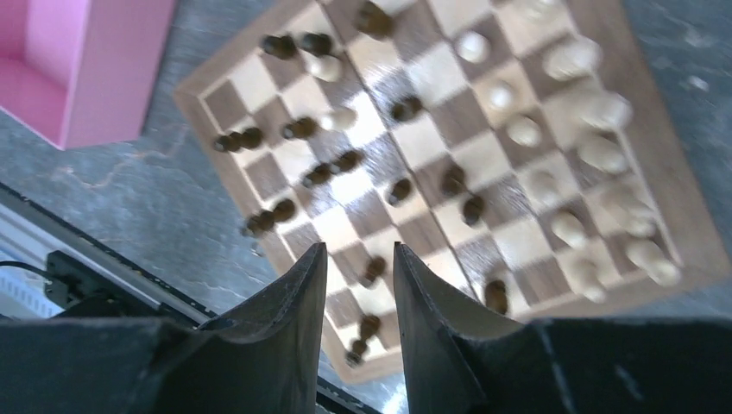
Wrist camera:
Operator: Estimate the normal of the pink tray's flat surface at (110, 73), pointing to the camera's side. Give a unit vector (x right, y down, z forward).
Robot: [0.84, 0.53, -0.09]
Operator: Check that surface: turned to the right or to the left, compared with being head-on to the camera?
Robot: right
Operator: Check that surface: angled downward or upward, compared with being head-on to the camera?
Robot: down
